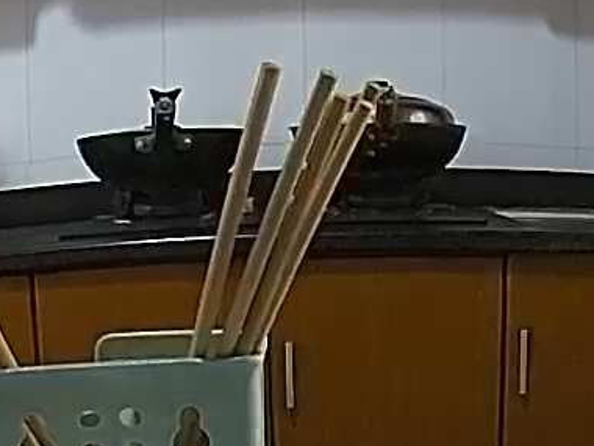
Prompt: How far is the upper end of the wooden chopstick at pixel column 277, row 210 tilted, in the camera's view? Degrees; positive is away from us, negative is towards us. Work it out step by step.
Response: Ends: upper column 332, row 71; lower column 225, row 352
Axis, lower to upper (right, down, forward): (0.33, -0.87, -0.37)
Result: -22

